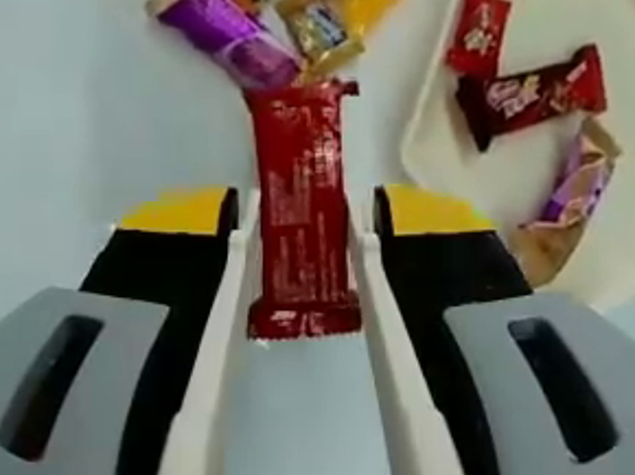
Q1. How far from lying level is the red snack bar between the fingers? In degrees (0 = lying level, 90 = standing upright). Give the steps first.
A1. Ends: lower (311,338); upper (298,80)
Axis, upper to lower (right, down, forward): (0.06, 0.99, -0.10)
Up: (0.10, 0.09, -0.99)
Result: 11°

